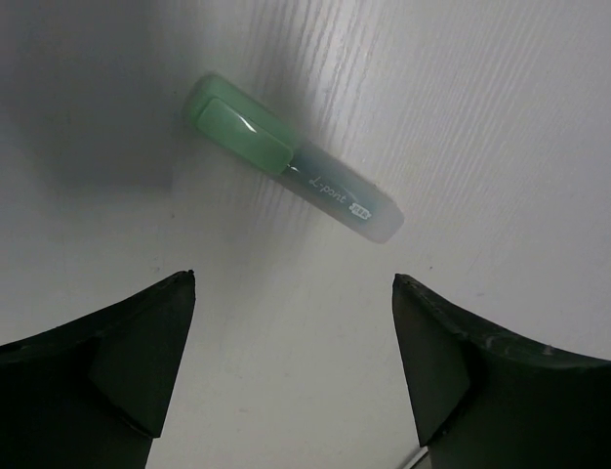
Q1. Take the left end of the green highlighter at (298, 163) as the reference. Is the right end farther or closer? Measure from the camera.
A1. Farther

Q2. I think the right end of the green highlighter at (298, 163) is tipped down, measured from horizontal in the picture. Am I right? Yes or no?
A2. Yes

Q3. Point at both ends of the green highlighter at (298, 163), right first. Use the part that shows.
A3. (396, 232) and (194, 90)

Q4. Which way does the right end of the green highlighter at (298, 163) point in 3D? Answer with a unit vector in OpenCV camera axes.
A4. x=0.75, y=0.43, z=0.51

